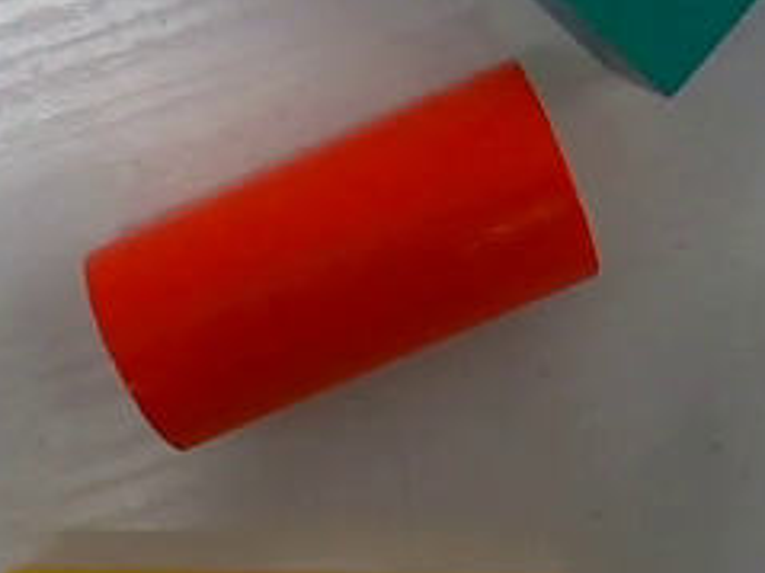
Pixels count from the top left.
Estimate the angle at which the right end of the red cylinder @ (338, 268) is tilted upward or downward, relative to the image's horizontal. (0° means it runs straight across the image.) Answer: 25° upward
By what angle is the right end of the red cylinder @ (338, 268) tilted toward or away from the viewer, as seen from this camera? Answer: 4° toward the viewer
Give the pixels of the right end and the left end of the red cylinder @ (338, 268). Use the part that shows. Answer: (565, 162) and (118, 371)
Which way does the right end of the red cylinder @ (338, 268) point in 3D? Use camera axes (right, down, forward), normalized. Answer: [0.91, -0.41, -0.04]
